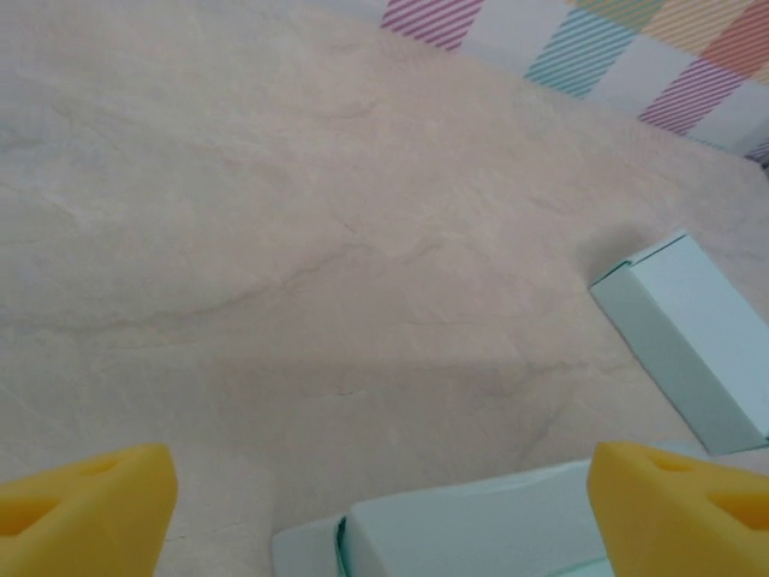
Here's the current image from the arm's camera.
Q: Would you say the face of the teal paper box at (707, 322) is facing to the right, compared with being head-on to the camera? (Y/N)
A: Y
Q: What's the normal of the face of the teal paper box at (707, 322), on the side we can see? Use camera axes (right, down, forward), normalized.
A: x=0.36, y=-0.48, z=-0.80
